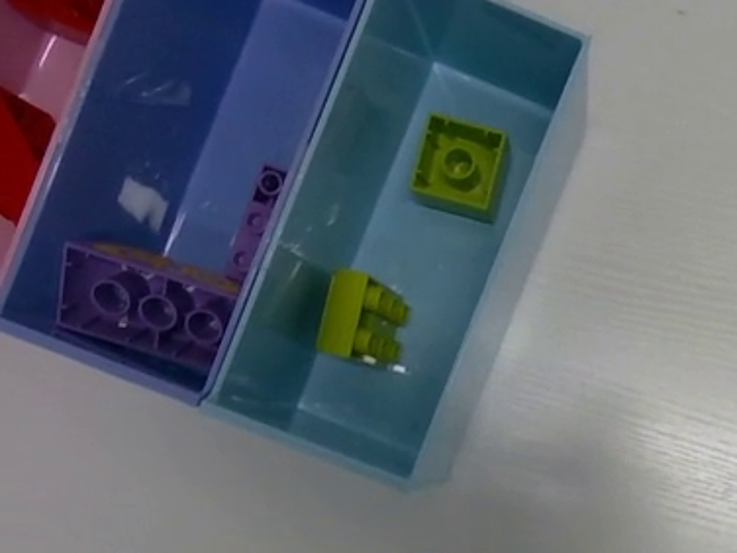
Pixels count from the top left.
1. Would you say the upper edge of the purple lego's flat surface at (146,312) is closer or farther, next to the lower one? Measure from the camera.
Closer
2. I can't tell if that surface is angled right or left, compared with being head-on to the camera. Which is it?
Left
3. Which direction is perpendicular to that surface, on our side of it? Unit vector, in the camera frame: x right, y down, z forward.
(-0.12, 0.08, -0.99)
